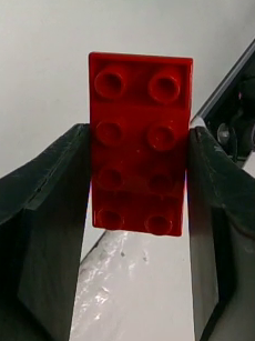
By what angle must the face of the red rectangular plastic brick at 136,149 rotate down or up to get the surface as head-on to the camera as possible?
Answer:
Turn it 22° up.
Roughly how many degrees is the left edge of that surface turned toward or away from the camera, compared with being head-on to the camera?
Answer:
9° away from the camera.
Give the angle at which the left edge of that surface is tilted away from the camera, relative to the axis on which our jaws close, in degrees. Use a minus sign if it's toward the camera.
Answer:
6
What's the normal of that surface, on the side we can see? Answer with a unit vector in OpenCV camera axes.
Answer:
x=-0.17, y=0.42, z=-0.89
